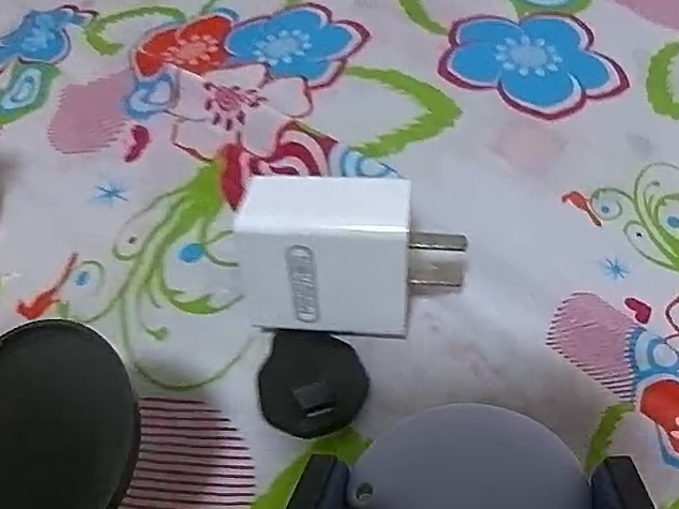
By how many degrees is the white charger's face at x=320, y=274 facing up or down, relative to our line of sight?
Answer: 42 degrees down
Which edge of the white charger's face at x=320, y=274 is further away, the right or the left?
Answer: the left edge
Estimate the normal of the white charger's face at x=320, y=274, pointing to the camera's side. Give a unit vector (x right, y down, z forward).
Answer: x=-0.13, y=0.64, z=-0.76
